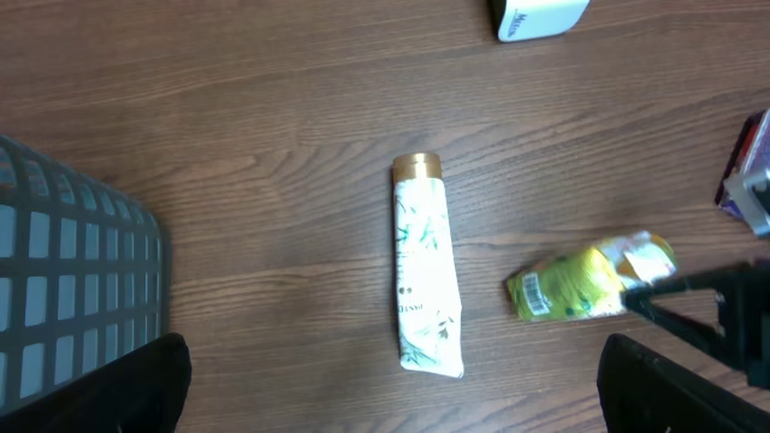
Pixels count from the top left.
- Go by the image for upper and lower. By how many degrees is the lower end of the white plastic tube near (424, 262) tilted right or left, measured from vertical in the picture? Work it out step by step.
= Ends: lower (432, 377); upper (417, 154)
Result: 4 deg right
